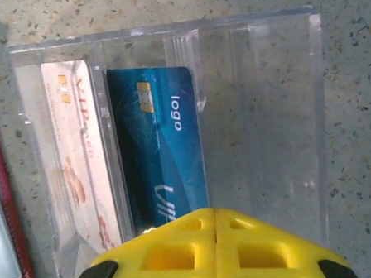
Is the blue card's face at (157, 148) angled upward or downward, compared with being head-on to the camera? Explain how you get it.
Normal (right, down, forward): (-0.57, 0.29, -0.77)
Result: Down
